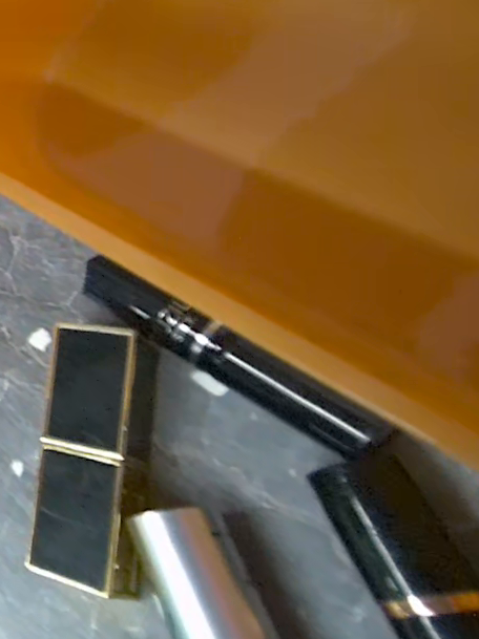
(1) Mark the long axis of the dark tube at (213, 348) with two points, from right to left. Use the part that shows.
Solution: (378, 447) and (83, 269)
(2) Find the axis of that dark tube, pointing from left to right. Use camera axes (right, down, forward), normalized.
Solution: x=0.79, y=0.54, z=-0.29
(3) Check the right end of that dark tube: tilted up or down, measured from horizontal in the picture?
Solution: down
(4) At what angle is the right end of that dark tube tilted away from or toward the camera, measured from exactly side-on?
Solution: toward the camera by 17°
